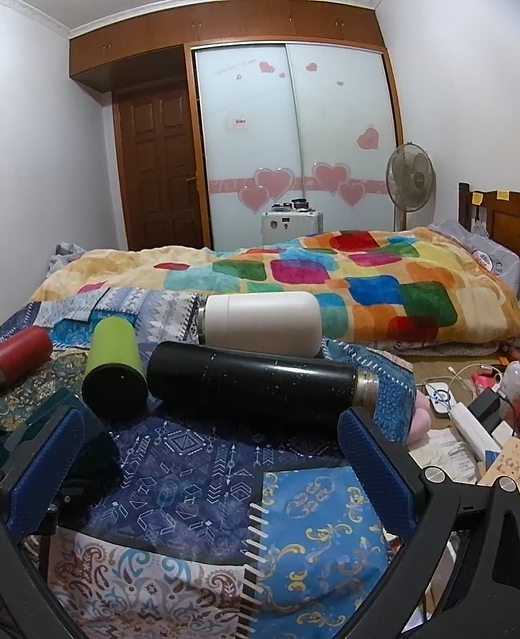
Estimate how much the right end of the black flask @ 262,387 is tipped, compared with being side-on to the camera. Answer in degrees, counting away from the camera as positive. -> -16
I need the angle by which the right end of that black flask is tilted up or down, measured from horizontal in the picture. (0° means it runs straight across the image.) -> Down by 8°
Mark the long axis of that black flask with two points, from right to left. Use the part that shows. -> 376,399 and 147,368
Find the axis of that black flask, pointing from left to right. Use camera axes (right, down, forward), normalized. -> x=0.96, y=0.06, z=-0.27
